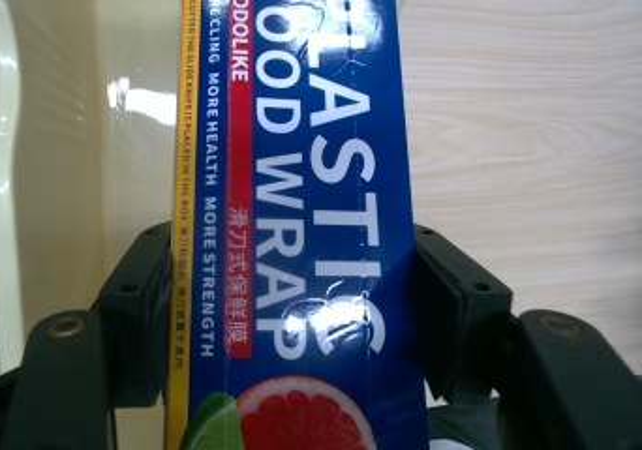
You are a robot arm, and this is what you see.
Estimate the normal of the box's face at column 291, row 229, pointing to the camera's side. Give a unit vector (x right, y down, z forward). (0.24, -0.22, -0.94)
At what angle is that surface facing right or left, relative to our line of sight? 10 degrees right
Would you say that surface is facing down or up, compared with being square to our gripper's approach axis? up
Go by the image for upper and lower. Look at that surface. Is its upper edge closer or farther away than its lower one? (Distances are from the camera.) farther away
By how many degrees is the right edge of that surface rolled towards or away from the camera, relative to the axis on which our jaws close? 4 degrees away from the camera
